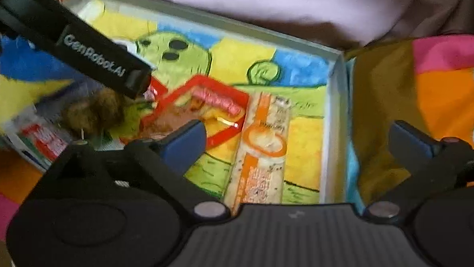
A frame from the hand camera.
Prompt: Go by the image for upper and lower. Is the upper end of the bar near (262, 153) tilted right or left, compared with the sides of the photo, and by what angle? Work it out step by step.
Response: Ends: upper (273, 94); lower (252, 212)
Result: 10 deg right

